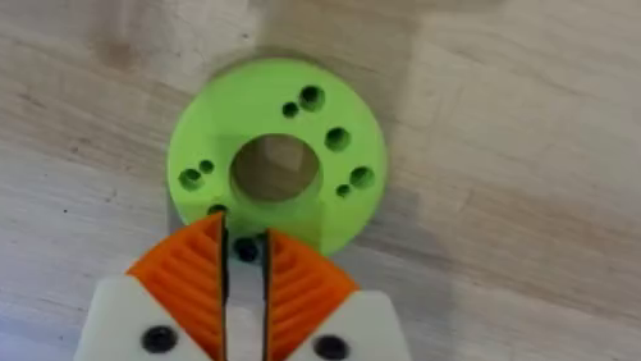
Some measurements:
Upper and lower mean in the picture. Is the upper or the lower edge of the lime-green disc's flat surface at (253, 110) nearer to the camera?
upper
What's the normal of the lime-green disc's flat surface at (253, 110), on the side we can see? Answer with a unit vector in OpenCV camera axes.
(0.13, 0.33, -0.93)
